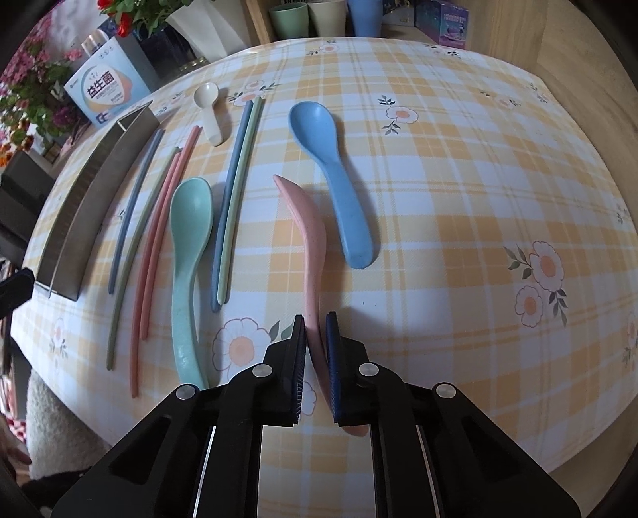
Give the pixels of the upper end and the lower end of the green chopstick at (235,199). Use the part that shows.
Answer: (260,97) and (221,305)
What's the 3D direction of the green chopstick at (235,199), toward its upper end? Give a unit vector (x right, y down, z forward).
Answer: [-0.02, -0.92, 0.40]
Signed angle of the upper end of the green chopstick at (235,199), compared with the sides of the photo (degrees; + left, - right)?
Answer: -11
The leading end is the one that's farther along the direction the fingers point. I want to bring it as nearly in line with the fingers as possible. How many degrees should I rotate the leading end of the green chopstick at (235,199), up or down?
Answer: turn it down by 53°
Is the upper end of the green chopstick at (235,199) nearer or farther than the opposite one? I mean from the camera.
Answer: farther
